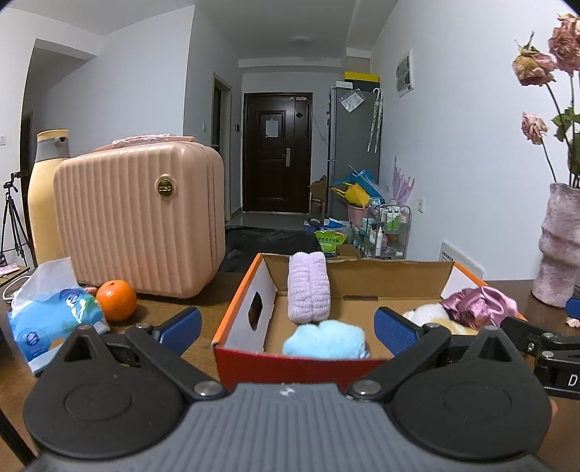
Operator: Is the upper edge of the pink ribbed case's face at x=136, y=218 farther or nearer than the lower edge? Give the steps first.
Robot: Normal (right, down, forward): x=-0.03, y=0.27, z=-0.96
Result: nearer
